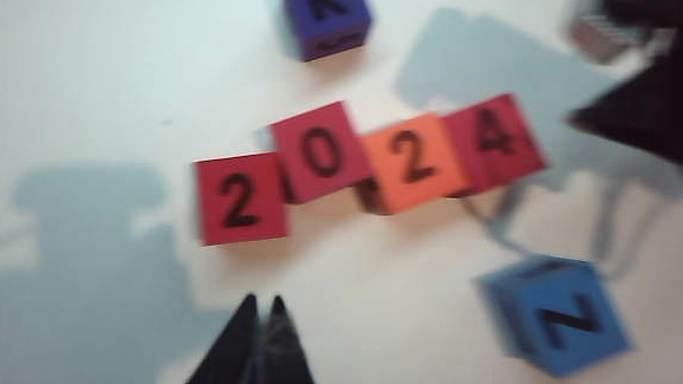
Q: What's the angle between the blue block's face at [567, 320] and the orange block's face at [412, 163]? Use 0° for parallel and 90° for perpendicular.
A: 1°
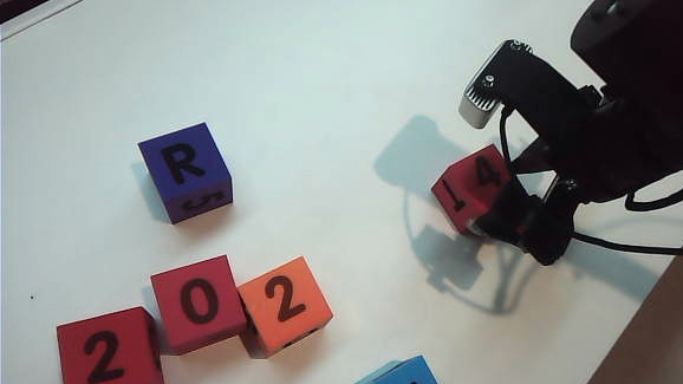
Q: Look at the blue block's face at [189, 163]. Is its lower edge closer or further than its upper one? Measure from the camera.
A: Closer
